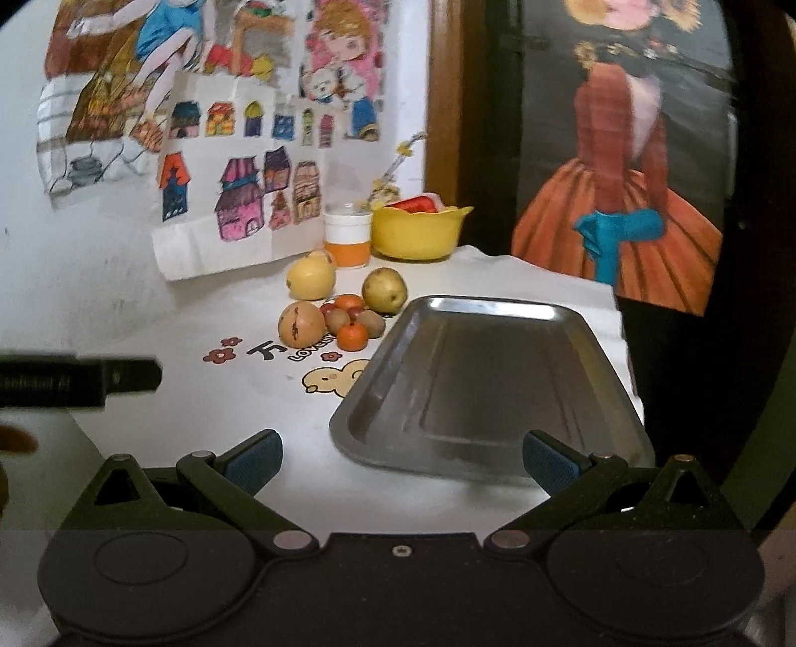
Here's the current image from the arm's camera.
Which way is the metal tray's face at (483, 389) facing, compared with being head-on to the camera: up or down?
Up
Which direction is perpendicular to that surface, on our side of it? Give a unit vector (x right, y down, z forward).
[0.00, -0.93, -0.38]
